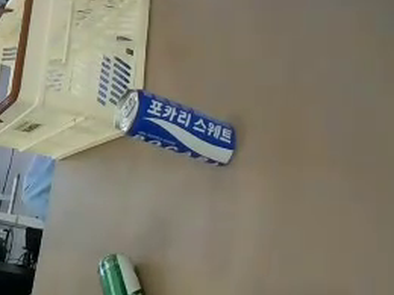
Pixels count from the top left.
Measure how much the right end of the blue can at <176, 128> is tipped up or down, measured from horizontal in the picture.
20° down
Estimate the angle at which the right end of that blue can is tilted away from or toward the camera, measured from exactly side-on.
25° away
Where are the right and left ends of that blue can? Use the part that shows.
<234, 149> and <117, 108>
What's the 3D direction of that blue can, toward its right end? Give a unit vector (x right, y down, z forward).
(0.84, 0.28, 0.46)
